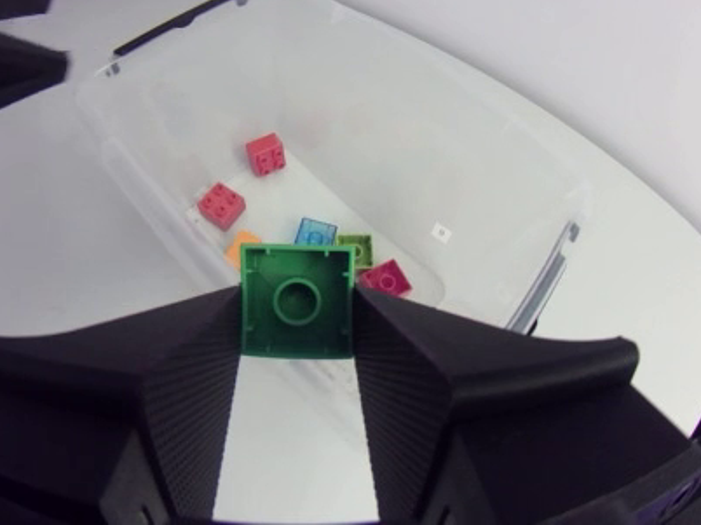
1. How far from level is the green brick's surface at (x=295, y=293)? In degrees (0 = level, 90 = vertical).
22 degrees
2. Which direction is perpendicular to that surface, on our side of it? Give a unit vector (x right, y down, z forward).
(0.13, 0.00, -0.99)
